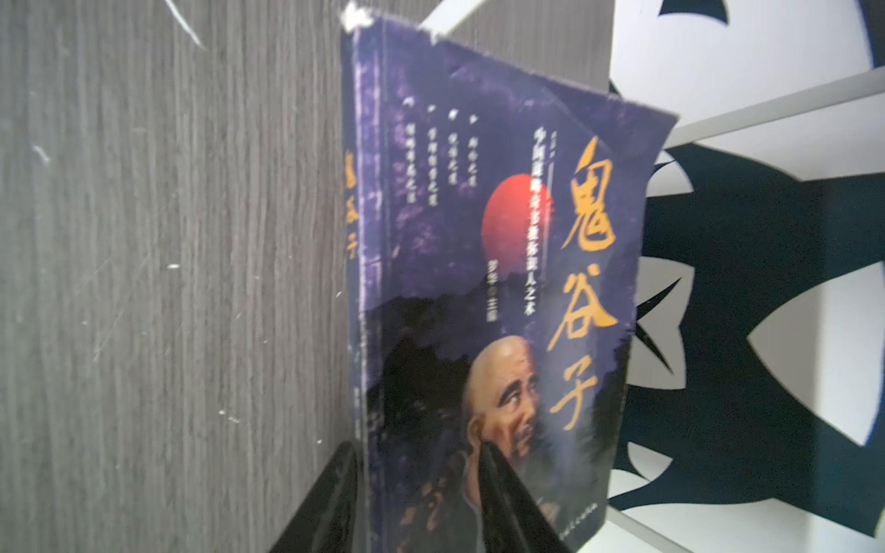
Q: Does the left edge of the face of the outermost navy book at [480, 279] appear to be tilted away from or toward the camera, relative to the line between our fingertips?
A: Toward.
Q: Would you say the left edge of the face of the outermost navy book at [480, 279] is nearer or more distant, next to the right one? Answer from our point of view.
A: Nearer.
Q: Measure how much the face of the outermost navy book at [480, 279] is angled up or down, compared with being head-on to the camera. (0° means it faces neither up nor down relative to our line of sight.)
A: 9 deg down.
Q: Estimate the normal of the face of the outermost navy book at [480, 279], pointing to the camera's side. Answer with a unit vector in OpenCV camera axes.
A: x=0.57, y=0.12, z=-0.81
